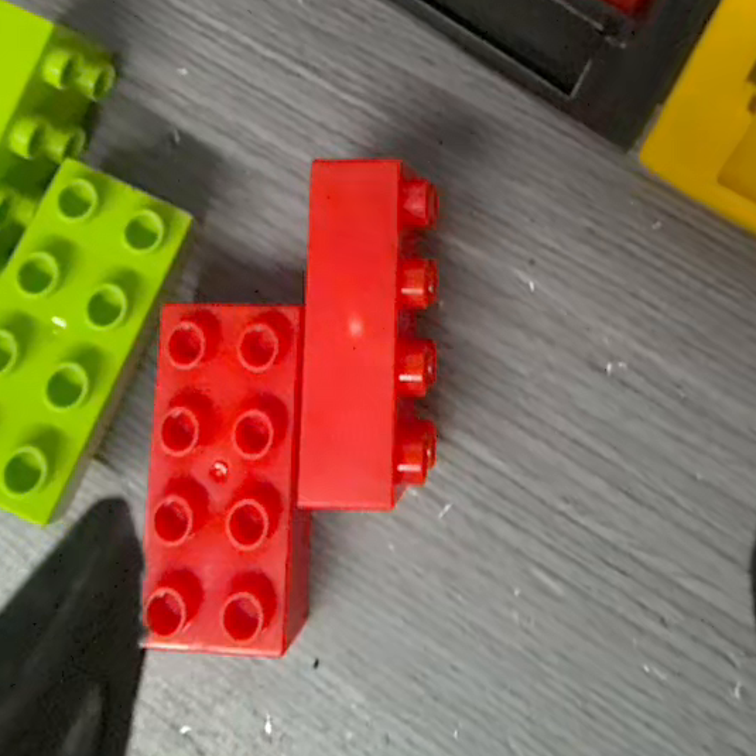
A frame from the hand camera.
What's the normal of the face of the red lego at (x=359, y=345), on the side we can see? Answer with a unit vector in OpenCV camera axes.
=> (-0.19, 0.11, -0.98)
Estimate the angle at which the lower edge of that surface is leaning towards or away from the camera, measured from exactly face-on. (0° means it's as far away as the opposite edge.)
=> 5° away from the camera
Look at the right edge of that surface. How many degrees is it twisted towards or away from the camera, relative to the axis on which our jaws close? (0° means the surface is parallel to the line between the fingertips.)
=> 7° towards the camera
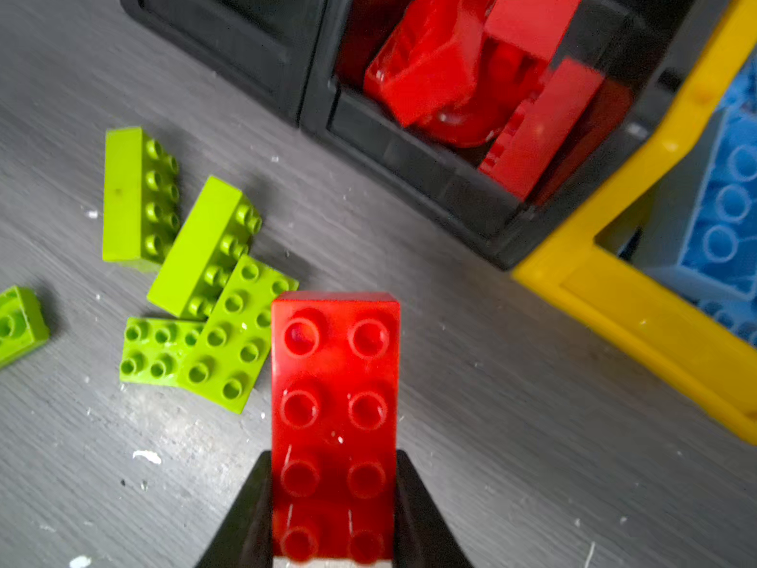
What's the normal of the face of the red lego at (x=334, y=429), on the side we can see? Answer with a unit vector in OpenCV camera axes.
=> (0.09, 0.03, -1.00)
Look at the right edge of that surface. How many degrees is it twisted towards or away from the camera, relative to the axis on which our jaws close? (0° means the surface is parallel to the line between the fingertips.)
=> 3° towards the camera
